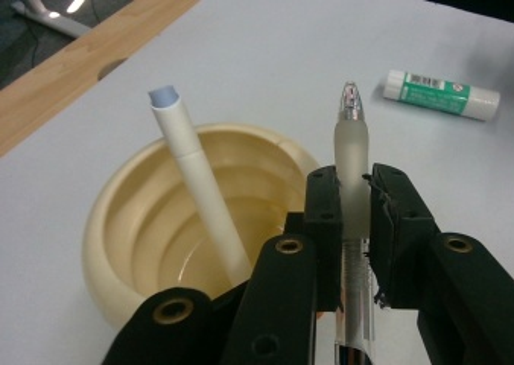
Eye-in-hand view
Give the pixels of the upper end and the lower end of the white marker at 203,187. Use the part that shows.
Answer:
161,87 and 243,281
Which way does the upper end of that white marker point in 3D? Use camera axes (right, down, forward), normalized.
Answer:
x=-0.31, y=-0.90, z=-0.31
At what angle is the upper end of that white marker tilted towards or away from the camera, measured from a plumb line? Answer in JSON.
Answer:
{"direction": "away", "degrees": 39}
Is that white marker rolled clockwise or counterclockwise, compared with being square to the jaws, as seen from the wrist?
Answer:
Counterclockwise.
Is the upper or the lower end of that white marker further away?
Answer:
The lower end.
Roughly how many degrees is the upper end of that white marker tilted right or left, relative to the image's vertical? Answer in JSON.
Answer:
{"direction": "left", "degrees": 23}
